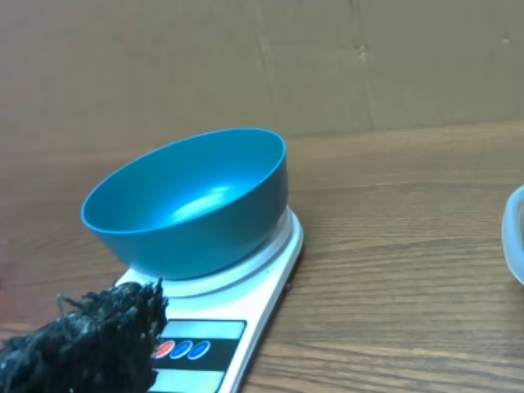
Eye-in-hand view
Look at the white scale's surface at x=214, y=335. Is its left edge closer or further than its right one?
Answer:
further
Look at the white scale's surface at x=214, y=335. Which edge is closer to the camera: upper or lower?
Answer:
lower
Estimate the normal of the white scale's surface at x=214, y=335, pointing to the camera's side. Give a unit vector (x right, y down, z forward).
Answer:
[-0.30, -0.78, -0.55]
